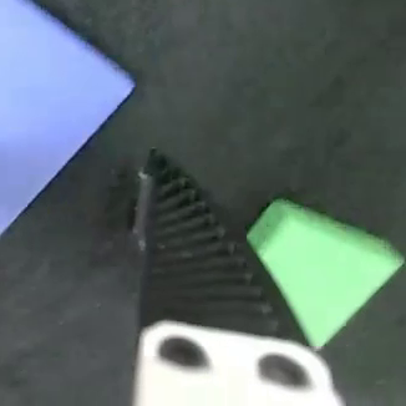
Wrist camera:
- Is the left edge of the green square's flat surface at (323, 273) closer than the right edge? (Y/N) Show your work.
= Normal (right, down, forward): [0.29, 0.56, -0.77]
Result: Y
